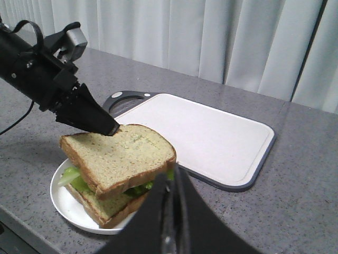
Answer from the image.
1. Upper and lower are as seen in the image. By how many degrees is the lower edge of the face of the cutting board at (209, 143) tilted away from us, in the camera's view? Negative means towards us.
-56
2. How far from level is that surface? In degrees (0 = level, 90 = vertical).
0 deg
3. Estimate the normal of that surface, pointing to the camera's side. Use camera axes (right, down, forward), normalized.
x=0.07, y=-0.86, z=-0.51
